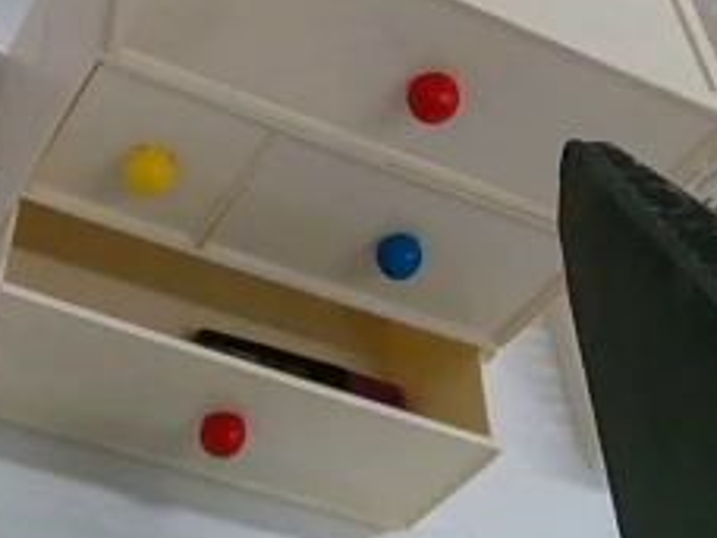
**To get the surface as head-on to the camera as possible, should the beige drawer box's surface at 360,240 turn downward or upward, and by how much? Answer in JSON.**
{"turn": "up", "degrees": 50}

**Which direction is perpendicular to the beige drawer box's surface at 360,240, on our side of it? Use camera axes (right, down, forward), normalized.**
[0.07, 0.77, -0.63]

